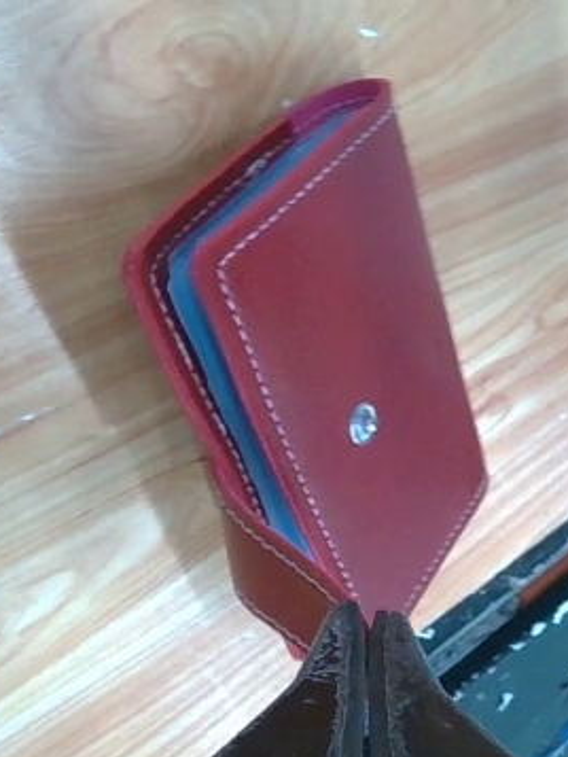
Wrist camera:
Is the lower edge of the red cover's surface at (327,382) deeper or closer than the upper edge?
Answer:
Deeper.
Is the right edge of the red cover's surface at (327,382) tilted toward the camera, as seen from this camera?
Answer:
No.
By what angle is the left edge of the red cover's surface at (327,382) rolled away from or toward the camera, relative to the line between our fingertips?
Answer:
Toward by 52°.
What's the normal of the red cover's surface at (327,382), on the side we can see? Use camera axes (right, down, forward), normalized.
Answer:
[0.73, 0.11, -0.68]
